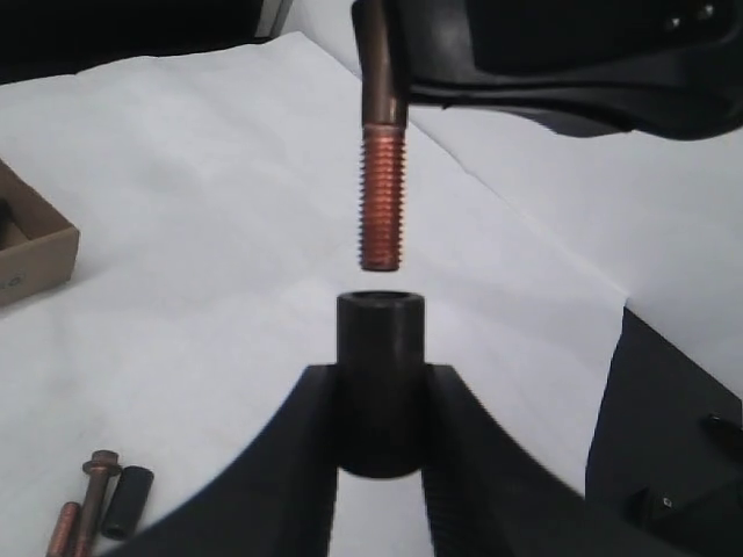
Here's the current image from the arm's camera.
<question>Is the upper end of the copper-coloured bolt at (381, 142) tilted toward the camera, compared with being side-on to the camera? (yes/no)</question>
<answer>No</answer>
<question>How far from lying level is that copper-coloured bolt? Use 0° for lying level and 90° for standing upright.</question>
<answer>32 degrees</answer>
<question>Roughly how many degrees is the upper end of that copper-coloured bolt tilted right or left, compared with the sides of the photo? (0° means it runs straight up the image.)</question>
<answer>Left by 1 degree</answer>
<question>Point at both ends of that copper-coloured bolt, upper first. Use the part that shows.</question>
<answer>(377, 0) and (383, 271)</answer>
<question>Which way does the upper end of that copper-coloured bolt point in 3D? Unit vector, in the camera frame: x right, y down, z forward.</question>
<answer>x=-0.02, y=-0.99, z=0.12</answer>
